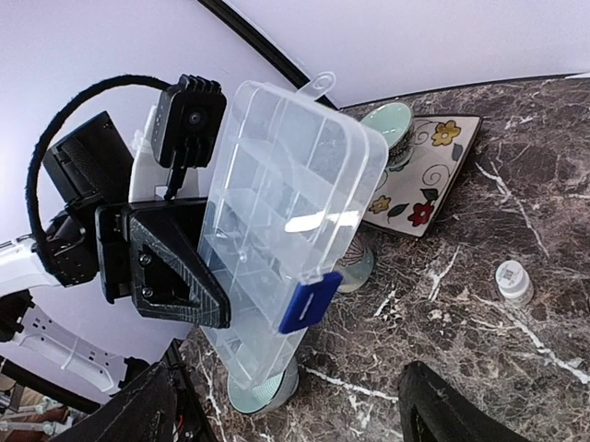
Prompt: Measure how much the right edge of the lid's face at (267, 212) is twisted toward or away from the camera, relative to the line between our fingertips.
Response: Toward the camera by 47 degrees

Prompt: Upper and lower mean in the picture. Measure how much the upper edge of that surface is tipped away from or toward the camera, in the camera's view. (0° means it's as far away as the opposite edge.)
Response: Toward the camera by 7 degrees

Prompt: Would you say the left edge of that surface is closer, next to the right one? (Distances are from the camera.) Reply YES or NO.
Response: NO

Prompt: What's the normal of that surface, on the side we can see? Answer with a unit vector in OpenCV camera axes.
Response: (-0.71, 0.09, -0.69)

